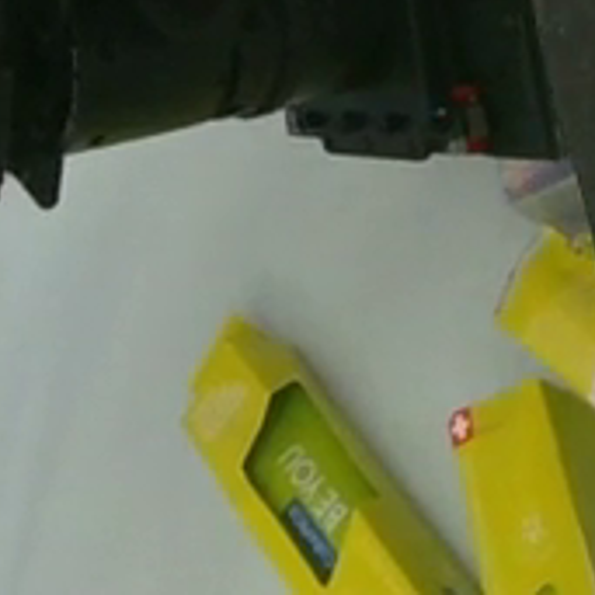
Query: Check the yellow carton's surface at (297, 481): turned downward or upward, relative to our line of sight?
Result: up
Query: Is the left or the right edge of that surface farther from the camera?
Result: left
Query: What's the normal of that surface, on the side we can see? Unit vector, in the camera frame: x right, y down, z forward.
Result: x=-0.50, y=-0.55, z=-0.67
